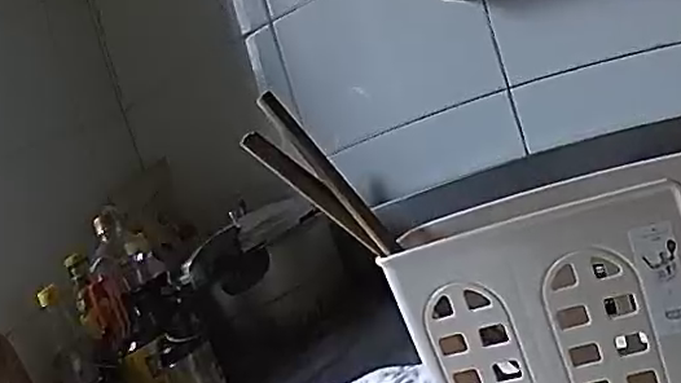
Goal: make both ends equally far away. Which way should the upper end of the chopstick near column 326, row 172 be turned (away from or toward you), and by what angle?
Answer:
turn it toward me by 6 deg
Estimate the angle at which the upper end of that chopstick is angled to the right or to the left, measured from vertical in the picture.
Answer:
to the left by 39 deg
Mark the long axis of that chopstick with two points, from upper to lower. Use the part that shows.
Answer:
column 262, row 93 and column 392, row 251
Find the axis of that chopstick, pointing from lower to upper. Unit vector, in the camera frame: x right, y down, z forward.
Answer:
x=-0.64, y=-0.76, z=0.08
